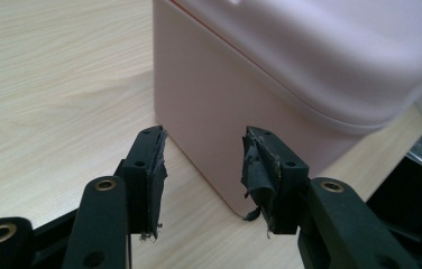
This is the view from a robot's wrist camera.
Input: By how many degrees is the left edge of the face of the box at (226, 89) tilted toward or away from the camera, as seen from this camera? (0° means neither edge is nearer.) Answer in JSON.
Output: {"direction": "away", "degrees": 49}
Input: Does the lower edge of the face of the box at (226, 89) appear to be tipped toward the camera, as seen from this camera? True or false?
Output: False
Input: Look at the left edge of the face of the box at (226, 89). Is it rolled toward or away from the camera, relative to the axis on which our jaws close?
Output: Away
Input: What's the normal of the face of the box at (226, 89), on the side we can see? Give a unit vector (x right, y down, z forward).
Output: x=-0.74, y=0.44, z=-0.50
